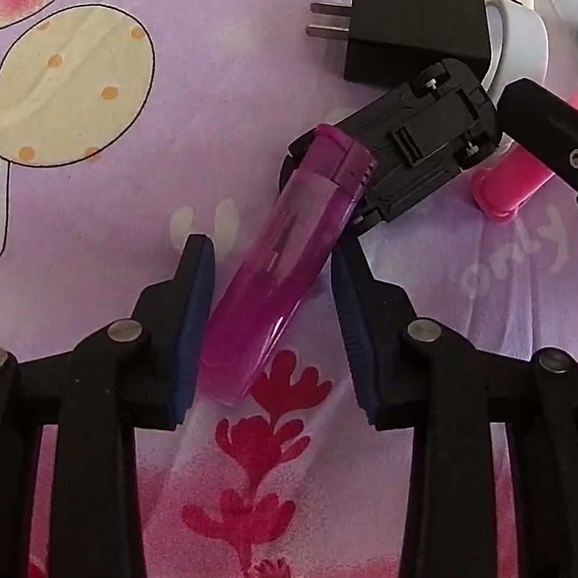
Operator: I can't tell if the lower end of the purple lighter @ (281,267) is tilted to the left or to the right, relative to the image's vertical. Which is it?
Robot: left
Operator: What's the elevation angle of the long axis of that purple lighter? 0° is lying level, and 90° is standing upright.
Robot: 17 deg
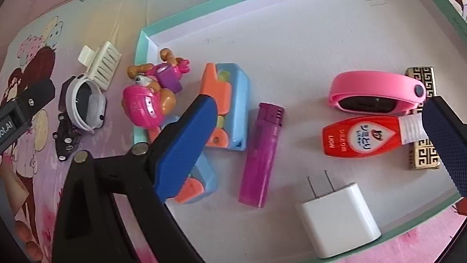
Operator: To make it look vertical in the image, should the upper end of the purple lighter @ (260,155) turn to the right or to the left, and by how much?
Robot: turn it 12 deg left
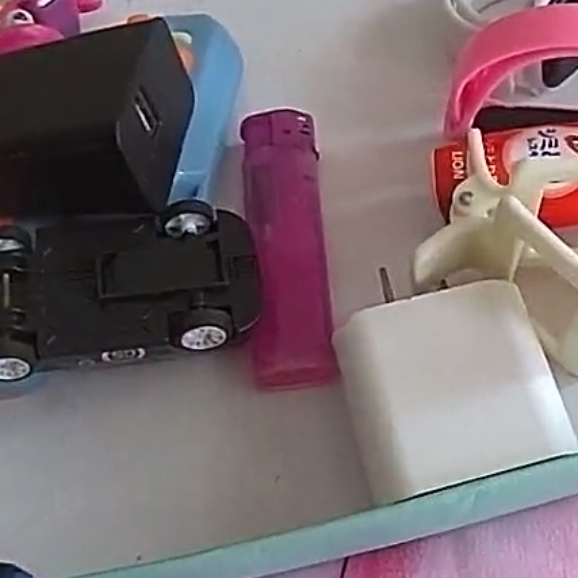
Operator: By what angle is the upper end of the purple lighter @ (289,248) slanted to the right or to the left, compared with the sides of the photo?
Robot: 4 deg left
